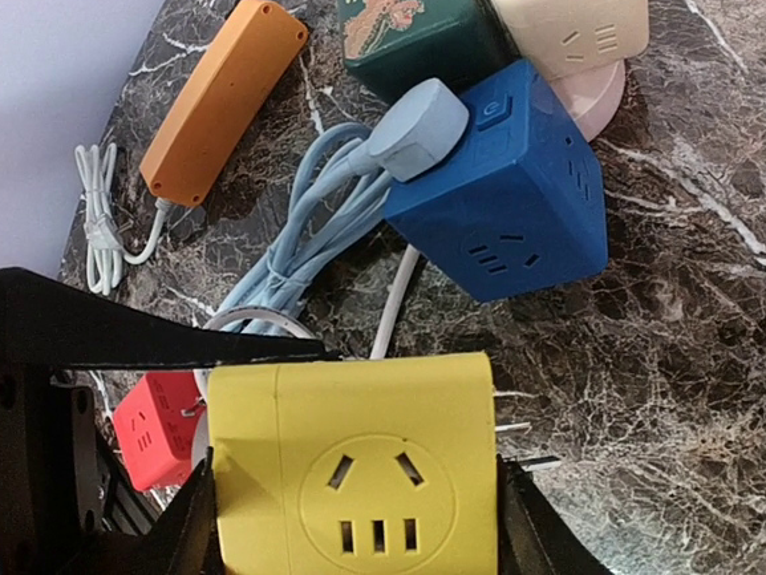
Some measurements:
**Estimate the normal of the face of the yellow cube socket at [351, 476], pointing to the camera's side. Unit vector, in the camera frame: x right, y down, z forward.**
(-0.04, -0.15, -0.99)

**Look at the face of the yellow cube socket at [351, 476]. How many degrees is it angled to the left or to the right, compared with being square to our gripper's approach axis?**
4 deg to the left

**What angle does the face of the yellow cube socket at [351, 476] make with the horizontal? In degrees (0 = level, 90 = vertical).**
27 deg

